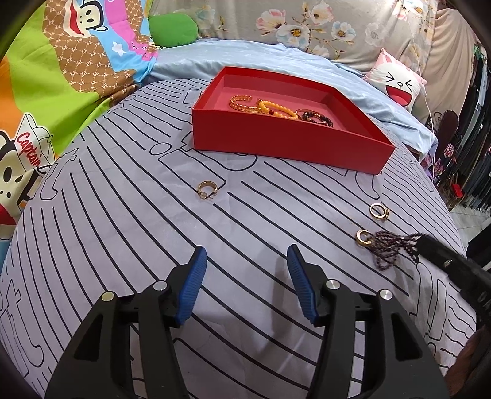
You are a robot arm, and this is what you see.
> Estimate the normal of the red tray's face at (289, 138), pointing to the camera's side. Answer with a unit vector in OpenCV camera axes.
x=-0.03, y=0.79, z=-0.62
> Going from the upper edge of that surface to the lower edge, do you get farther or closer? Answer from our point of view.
Farther
